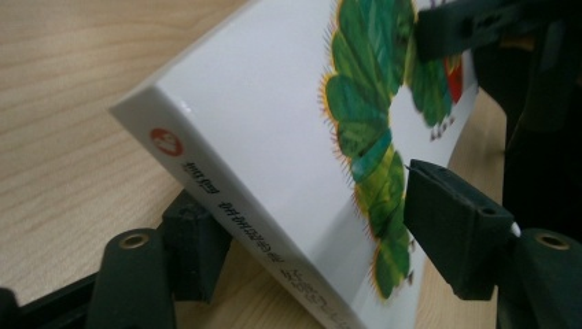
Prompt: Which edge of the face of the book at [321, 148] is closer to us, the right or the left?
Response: left

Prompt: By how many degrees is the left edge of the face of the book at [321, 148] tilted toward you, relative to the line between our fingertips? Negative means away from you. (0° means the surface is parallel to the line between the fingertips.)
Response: 43

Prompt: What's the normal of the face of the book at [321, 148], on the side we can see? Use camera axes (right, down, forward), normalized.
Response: x=0.69, y=-0.06, z=-0.73

